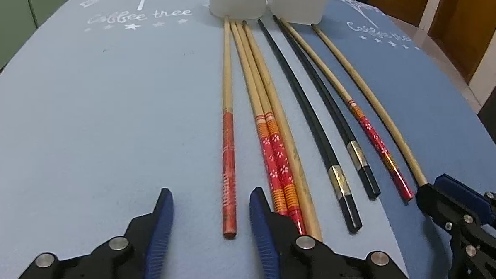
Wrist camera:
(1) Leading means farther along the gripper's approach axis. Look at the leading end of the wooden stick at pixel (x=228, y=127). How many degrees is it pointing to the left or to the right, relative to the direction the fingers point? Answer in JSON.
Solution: {"direction": "right", "degrees": 3}
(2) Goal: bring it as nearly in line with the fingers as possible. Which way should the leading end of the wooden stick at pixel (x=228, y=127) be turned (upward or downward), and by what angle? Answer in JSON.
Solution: {"turn": "down", "degrees": 33}
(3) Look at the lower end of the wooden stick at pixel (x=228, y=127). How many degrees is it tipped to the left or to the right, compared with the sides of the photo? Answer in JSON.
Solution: {"direction": "right", "degrees": 1}
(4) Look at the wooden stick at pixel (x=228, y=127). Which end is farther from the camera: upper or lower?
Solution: Upper
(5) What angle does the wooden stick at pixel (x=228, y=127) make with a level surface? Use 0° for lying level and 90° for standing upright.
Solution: 1 degree
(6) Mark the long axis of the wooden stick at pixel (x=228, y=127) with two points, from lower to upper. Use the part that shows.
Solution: (x=229, y=238) and (x=225, y=16)
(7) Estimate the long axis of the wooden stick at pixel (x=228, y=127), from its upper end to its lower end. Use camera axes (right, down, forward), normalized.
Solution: [0.06, 0.77, -0.64]
